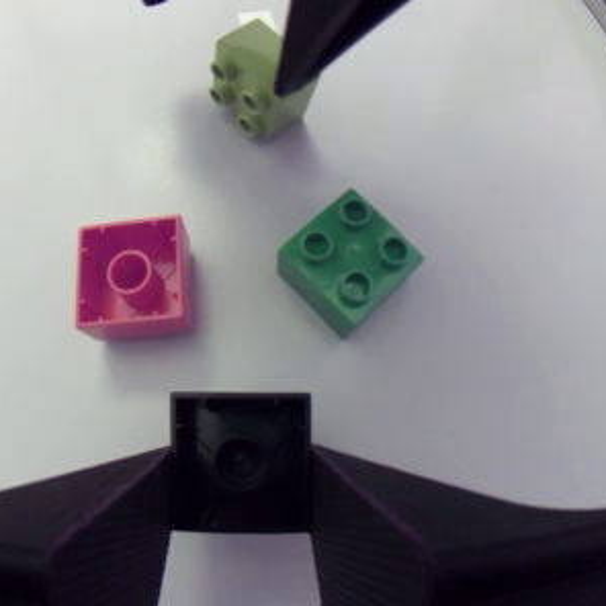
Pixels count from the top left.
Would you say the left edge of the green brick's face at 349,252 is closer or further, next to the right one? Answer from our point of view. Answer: Closer.
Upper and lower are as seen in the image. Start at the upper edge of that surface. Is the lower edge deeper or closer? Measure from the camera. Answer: Closer.
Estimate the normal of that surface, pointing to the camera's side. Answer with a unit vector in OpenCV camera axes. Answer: [0.10, -0.27, -0.96]
